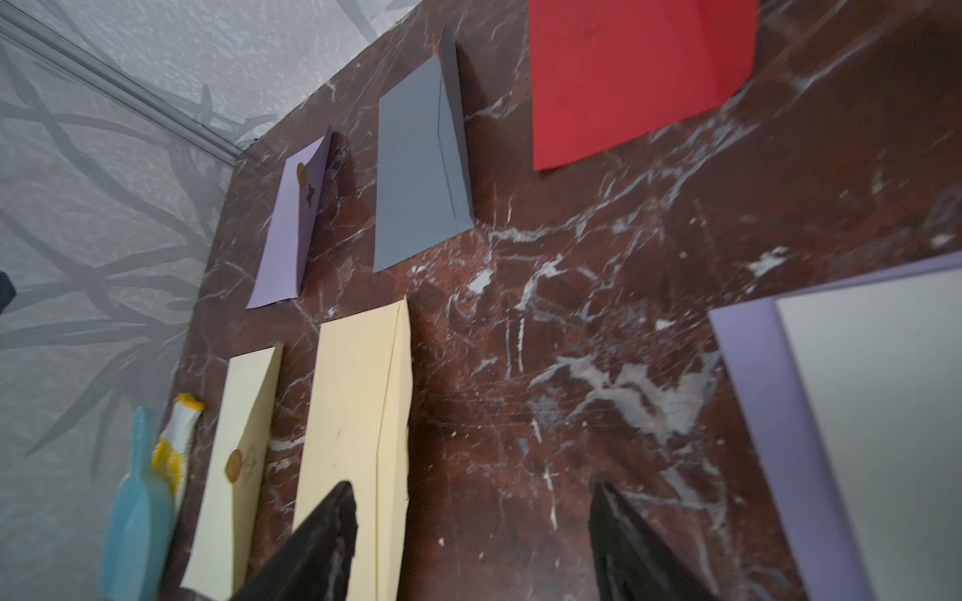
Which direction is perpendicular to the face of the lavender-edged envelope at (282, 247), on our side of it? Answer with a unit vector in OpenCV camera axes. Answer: [-0.53, -0.30, -0.80]
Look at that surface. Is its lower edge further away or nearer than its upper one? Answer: nearer
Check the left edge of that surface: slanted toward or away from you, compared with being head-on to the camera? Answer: away
